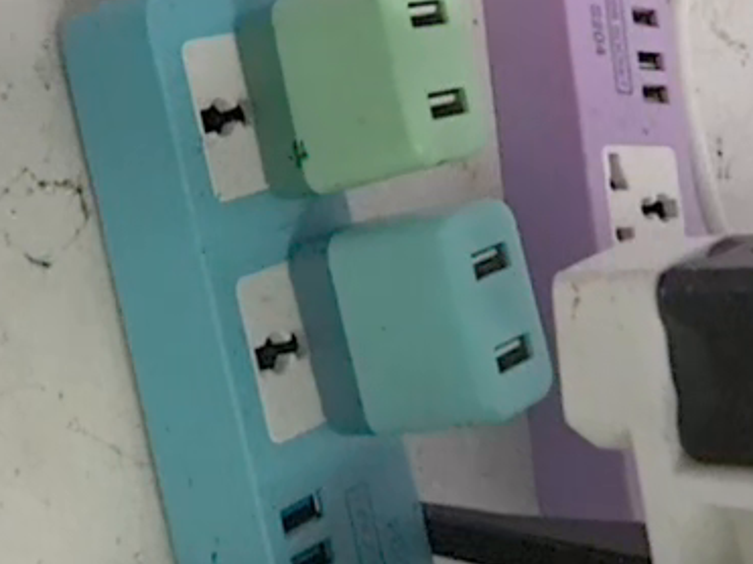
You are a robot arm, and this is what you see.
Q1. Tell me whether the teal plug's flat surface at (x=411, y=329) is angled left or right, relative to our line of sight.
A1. left

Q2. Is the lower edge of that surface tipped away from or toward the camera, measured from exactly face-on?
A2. away

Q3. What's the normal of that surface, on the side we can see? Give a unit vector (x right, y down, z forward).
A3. (-0.64, 0.23, -0.73)

